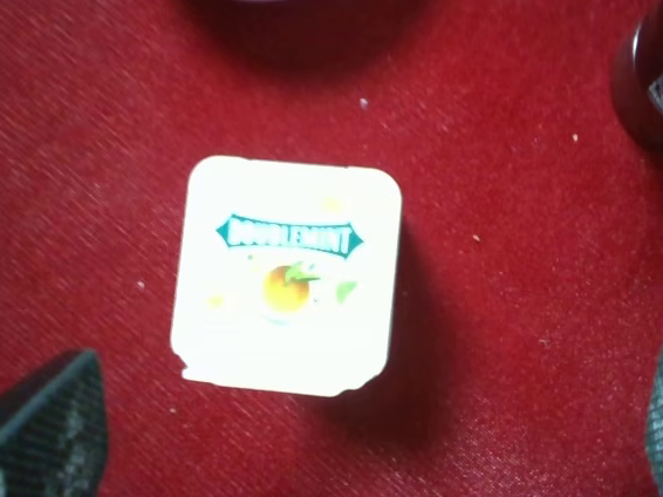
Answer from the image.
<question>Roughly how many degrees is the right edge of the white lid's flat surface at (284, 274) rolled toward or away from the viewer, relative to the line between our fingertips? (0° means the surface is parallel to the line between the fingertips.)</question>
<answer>5° toward the viewer</answer>
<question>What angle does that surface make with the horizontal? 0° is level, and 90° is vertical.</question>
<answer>2°</answer>
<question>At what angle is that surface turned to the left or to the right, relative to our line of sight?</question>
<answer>8° to the left</answer>
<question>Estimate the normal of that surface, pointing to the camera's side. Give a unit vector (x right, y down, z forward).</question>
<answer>x=-0.08, y=-0.04, z=-1.00</answer>
